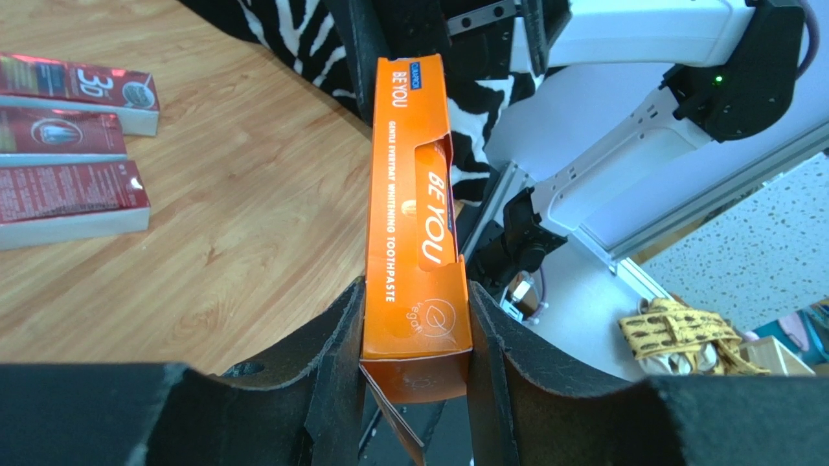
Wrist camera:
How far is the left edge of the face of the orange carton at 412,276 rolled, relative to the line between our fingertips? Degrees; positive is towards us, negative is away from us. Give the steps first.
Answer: Normal (right, down, forward): [-0.05, -0.62, -0.78]
Line between the fingertips: [1.00, 0.01, -0.02]
Result: -2
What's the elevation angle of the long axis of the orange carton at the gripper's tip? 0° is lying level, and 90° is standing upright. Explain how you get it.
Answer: Ends: upper 412,55; lower 414,402
Axis, lower to upper (right, down, forward): [-0.01, -0.80, 0.60]
Up: [0.51, -0.51, -0.69]
Result: 0 degrees
